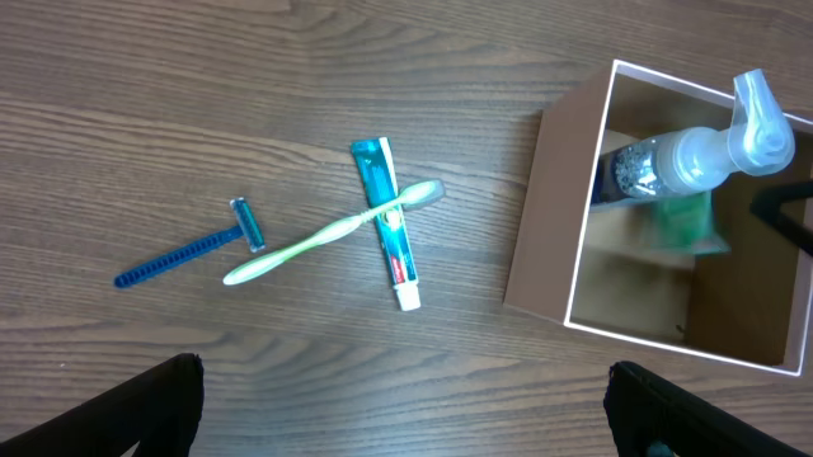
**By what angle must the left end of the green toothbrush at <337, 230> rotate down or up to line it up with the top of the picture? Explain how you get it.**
Ends: left <223, 282>; right <442, 182>
Result: Turn it up by 25 deg

